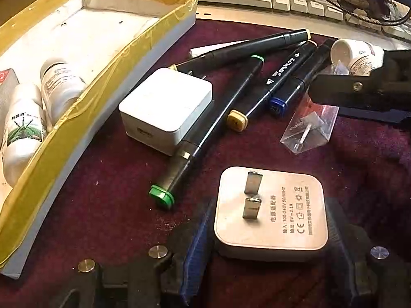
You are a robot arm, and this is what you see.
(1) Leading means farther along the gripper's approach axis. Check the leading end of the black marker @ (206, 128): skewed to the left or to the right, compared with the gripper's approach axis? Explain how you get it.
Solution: Ends: upper (260, 56); lower (155, 202)
Axis, lower to upper (right, down, forward): x=0.48, y=-0.73, z=0.50
Fingers: x=0.22, y=-0.32, z=0.92
Result: to the right
